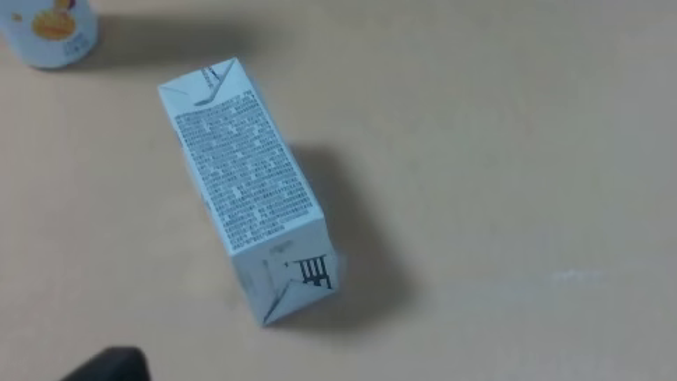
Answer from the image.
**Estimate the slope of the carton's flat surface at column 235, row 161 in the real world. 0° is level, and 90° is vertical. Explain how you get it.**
Normal (right, down, forward): (-0.09, -0.61, -0.79)
Up: (-0.11, -0.61, -0.79)
Result: 1°

